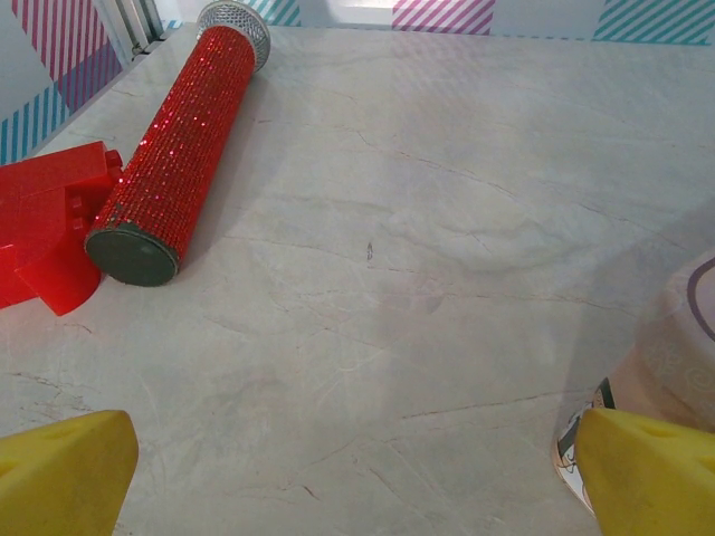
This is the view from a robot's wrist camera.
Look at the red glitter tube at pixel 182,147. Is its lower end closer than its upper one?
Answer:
yes
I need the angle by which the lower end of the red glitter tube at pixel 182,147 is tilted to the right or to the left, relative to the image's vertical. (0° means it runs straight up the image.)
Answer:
left by 25 degrees
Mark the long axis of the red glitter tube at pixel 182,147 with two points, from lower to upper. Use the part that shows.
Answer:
121,281 and 247,6
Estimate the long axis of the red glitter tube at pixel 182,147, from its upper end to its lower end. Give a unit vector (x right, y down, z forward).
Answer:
x=-0.04, y=0.79, z=-0.62
